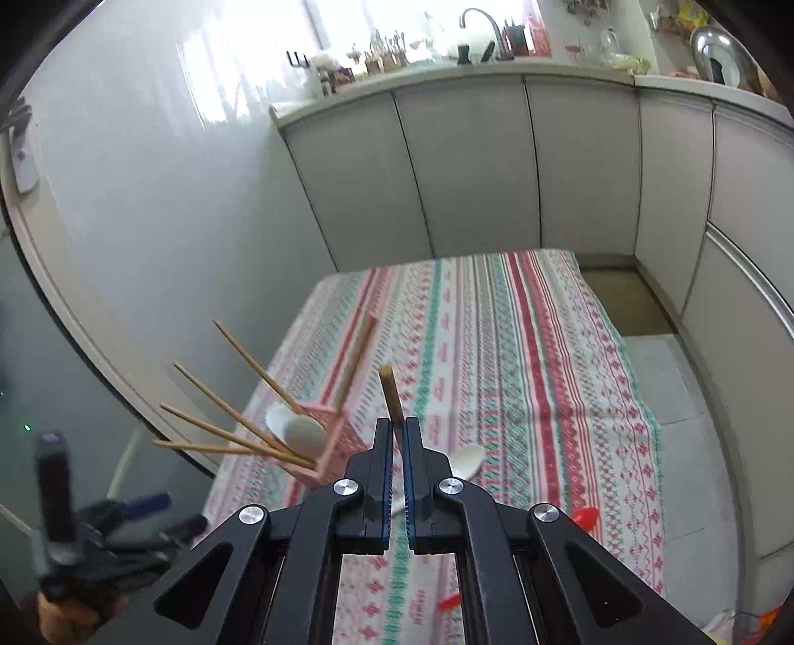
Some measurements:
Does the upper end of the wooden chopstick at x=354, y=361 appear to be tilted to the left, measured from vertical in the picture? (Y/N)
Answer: N
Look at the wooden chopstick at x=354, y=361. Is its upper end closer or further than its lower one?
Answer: closer
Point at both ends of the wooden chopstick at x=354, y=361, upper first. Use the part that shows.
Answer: x=373, y=314 and x=337, y=408
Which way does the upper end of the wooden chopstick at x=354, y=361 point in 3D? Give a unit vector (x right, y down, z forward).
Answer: x=0.37, y=-0.86, z=-0.36
